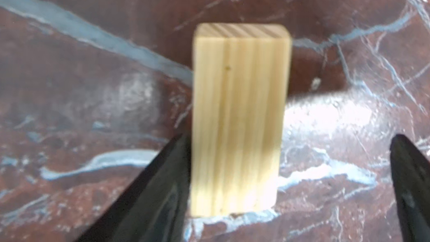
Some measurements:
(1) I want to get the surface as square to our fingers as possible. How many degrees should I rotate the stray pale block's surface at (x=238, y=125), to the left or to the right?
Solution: turn it 9 degrees to the left
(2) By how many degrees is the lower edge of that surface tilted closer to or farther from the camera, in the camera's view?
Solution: 35 degrees farther from the camera
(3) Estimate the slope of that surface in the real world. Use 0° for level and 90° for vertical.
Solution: 3 degrees
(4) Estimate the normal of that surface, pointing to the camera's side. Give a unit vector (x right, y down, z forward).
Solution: [-0.07, 0.56, -0.83]
